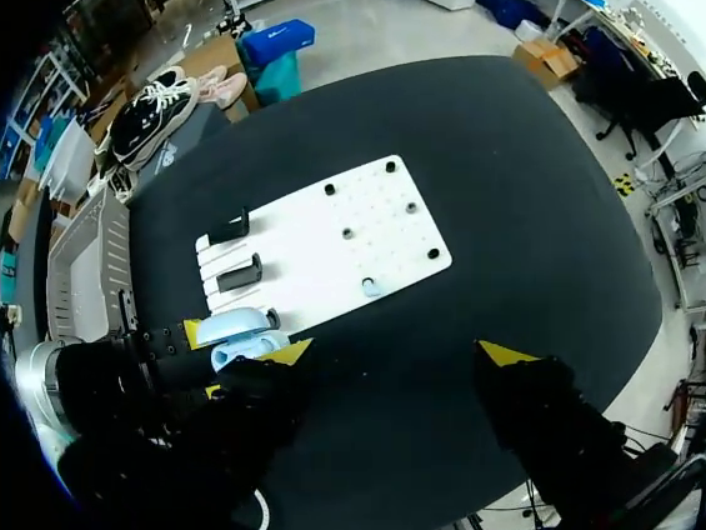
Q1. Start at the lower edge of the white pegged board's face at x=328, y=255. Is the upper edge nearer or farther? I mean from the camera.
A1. farther

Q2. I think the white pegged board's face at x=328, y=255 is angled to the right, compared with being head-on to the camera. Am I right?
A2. no

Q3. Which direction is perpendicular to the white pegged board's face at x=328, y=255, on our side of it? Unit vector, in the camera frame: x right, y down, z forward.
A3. [-0.08, -0.17, -0.98]

